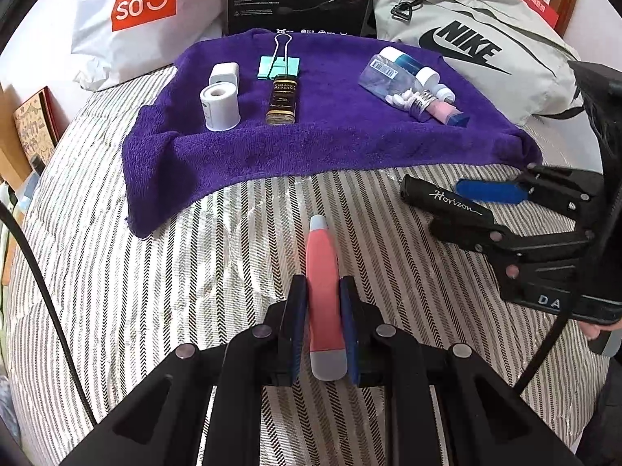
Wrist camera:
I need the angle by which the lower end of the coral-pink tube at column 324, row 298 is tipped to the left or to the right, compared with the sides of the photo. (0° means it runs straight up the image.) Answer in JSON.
{"direction": "right", "degrees": 4}

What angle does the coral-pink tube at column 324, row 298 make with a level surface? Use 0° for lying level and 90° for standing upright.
2 degrees

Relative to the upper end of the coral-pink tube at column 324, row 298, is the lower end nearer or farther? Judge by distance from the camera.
nearer

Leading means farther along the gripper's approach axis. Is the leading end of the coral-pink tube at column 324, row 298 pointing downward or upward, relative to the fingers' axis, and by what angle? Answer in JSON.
{"direction": "up", "degrees": 45}

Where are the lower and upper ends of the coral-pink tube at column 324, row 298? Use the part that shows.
column 330, row 381 and column 319, row 214

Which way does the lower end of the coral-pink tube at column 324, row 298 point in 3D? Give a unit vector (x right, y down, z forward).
(0.04, 0.89, -0.46)

